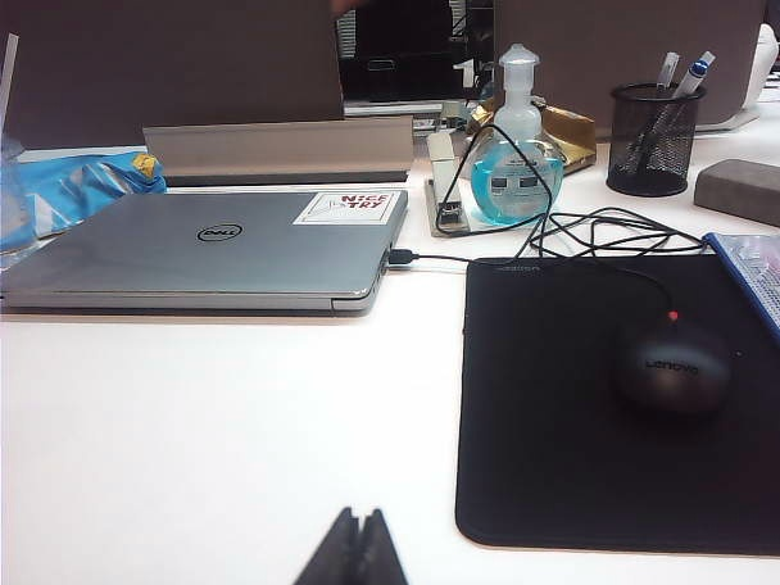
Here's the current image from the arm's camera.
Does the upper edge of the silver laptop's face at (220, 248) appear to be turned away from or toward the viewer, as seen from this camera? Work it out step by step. Normal (right, down, forward): x=-0.09, y=-0.87, z=-0.49
Result: Away from the viewer
